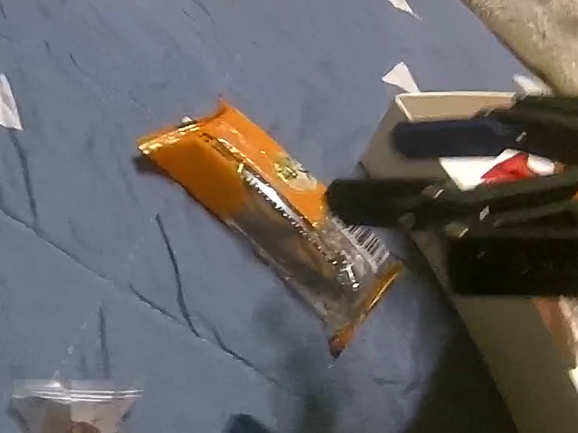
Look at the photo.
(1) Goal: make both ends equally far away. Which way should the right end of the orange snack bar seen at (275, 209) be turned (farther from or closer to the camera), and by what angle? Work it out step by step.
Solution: Ends: right (378, 315); left (166, 110)
Axis, left to right (right, down, forward): x=0.72, y=0.69, z=-0.02
Result: Turn it farther from the camera by 3°
